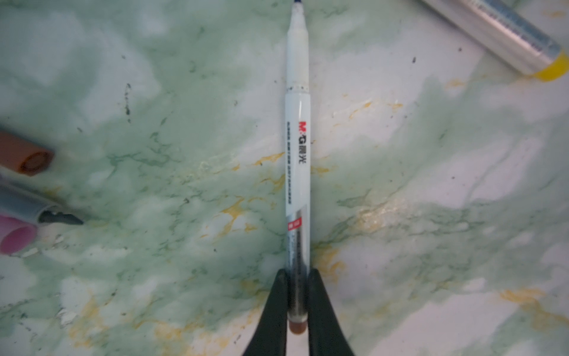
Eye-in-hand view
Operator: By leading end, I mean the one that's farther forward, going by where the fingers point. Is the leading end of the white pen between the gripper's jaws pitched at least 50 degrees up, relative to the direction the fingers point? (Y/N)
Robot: Y
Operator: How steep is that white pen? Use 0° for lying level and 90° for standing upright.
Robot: 3 degrees
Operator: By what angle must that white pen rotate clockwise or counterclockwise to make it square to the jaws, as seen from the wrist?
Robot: Turn it clockwise by 1 degree
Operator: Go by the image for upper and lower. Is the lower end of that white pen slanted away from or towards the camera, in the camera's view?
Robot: Away from the camera
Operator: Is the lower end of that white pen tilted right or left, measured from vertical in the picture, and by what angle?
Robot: Right by 1 degree
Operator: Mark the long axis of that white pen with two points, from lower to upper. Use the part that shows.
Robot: (x=299, y=333) and (x=296, y=0)
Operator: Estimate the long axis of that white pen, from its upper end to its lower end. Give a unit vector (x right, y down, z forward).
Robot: (0.02, 0.98, 0.19)
